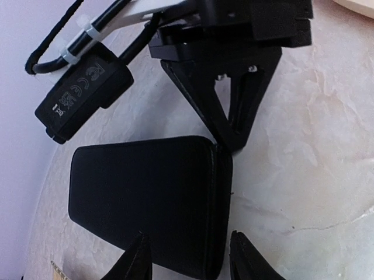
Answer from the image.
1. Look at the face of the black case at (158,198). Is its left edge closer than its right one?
Nope
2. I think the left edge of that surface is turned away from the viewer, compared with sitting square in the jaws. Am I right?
Yep
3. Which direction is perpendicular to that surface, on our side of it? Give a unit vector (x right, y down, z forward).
(-0.58, -0.21, -0.79)
